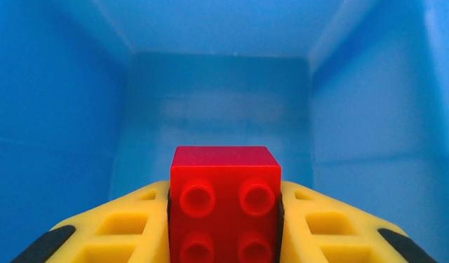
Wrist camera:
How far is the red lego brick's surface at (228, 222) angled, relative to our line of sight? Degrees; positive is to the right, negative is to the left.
5
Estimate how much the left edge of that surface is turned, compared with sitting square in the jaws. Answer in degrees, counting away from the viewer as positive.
-5
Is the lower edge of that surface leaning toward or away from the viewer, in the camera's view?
Away from the viewer
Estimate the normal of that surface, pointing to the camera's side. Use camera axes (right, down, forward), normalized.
[0.07, 0.19, -0.98]
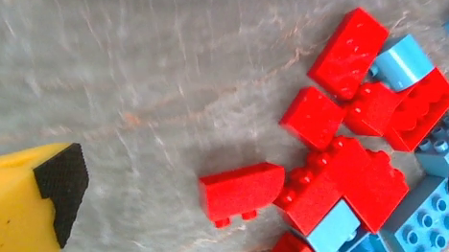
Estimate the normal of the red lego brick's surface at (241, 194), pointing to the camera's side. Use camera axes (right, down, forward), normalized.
[0.19, 0.00, -0.98]
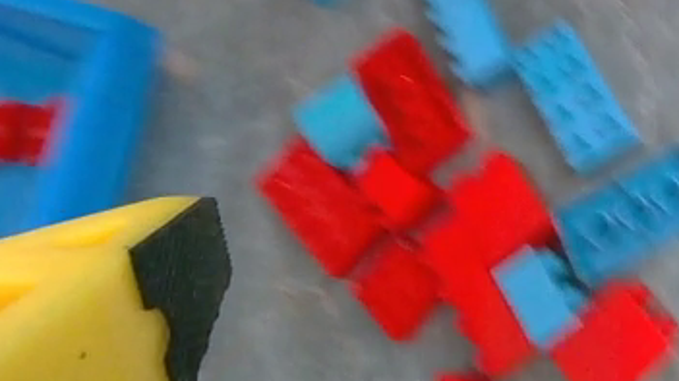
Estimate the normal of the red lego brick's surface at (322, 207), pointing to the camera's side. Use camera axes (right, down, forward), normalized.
[-0.48, -0.13, -0.87]
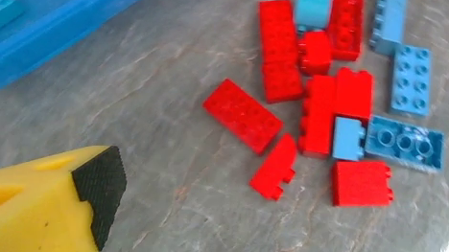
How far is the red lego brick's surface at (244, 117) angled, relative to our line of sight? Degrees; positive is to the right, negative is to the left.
-3
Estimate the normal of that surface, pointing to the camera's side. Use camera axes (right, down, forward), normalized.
[-0.10, -0.22, -0.97]
